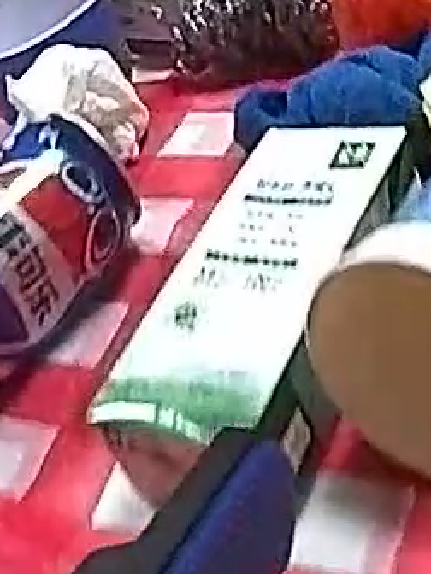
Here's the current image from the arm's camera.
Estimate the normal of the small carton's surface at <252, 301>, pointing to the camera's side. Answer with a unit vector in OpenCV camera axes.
(-0.35, -0.72, -0.60)
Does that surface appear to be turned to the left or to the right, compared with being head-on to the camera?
left
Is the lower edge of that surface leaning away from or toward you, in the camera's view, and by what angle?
toward by 49 deg
